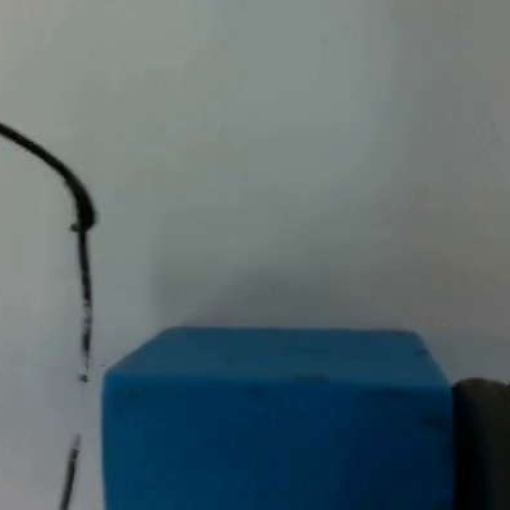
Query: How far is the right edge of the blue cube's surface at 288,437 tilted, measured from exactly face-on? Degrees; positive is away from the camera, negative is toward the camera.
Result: -3
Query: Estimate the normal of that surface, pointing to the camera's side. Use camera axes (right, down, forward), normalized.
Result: (-0.10, -0.05, -0.99)
